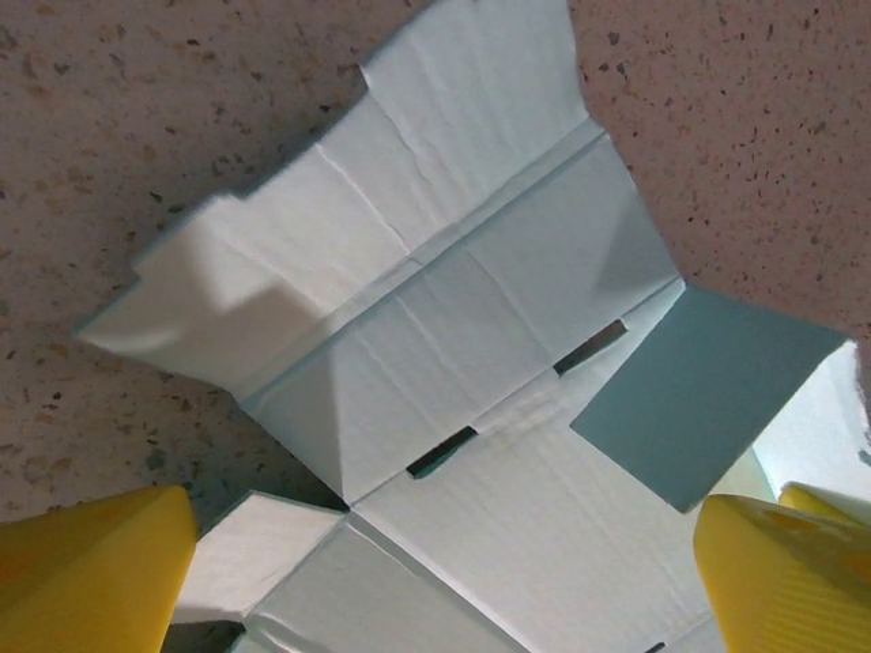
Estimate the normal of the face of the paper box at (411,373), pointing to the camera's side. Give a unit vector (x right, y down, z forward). (0.26, 0.36, -0.89)
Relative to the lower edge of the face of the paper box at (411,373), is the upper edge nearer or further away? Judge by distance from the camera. Nearer
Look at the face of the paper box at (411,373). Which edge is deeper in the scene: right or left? The right edge
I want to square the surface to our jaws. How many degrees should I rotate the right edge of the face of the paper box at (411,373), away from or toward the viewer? Turn it toward the viewer by 16°
